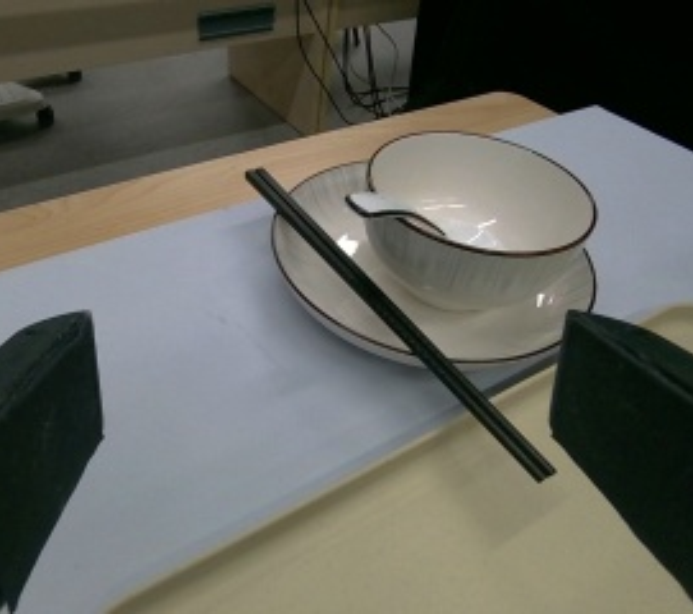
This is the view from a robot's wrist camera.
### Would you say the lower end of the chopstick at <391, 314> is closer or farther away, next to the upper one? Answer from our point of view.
Closer.

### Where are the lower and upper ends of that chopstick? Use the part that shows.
<549, 475> and <249, 169>

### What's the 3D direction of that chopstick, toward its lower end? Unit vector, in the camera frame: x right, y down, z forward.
[0.58, 0.63, -0.52]

